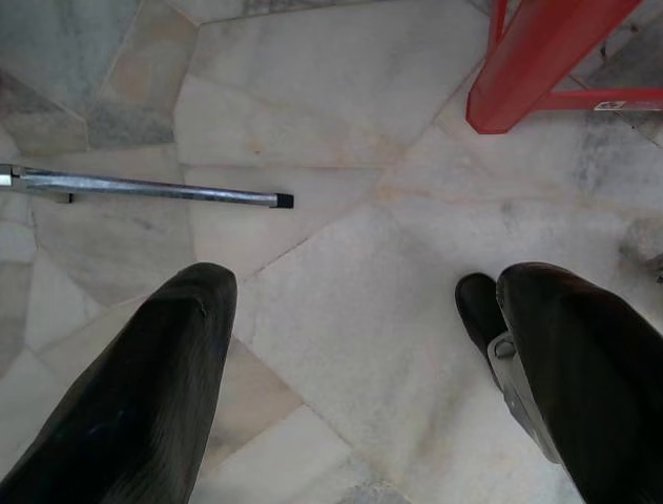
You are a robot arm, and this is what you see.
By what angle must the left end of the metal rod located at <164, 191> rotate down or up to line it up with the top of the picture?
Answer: Turn it 4 deg down.
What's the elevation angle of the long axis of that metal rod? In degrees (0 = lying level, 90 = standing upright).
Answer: 52 deg.
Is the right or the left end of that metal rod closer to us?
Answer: The left end.
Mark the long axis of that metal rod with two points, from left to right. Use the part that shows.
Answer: <0, 178> and <293, 200>
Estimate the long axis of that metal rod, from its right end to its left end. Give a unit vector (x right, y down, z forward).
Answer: (-0.75, 0.02, -0.67)
